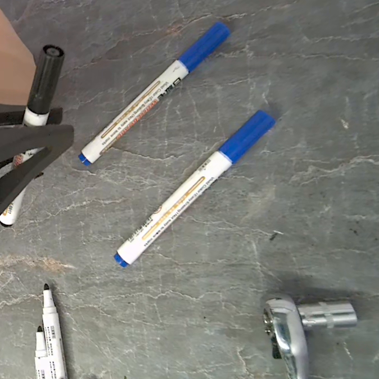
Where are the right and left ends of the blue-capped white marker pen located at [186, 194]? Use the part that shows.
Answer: [267, 113] and [118, 263]
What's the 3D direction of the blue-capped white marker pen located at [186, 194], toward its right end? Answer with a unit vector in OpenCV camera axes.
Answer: [0.68, -0.73, -0.01]
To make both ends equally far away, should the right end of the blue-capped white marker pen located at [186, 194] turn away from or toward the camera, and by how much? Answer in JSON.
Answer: {"turn": "away", "degrees": 1}
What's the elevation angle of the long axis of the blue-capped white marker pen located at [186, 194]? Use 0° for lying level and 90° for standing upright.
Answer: 0 degrees
